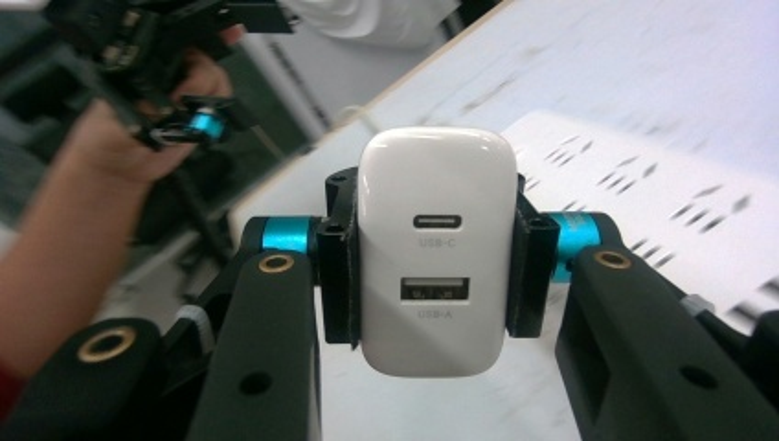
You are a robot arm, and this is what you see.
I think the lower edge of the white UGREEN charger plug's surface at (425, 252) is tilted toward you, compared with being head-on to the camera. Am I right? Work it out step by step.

Normal (right, down, forward): (-0.08, 0.18, -0.98)
Result: no

